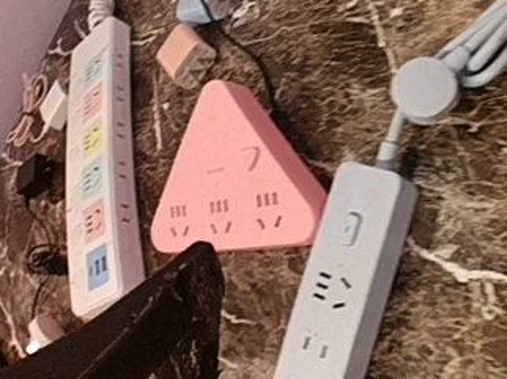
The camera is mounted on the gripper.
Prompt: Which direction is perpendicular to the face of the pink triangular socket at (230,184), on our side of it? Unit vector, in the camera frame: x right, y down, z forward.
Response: [-0.65, -0.05, -0.76]

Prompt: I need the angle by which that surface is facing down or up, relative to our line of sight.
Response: Up by 5 degrees

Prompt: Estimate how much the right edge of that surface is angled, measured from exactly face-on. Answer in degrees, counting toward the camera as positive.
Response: 43

